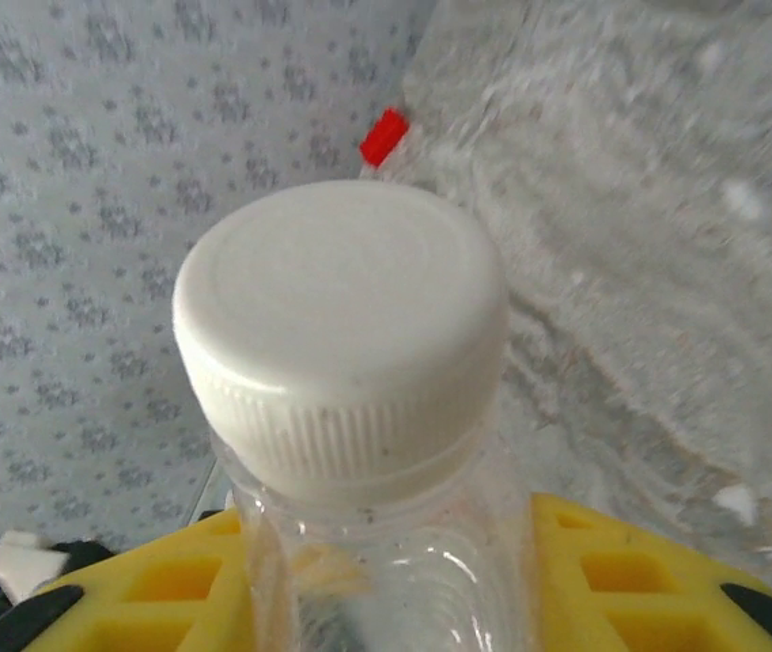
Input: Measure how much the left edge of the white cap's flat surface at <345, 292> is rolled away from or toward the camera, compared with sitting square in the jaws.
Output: Away by 1 degree.
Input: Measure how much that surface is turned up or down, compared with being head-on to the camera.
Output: Up by 47 degrees.
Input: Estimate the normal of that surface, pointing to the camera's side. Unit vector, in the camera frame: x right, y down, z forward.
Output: x=-0.04, y=-0.68, z=-0.73
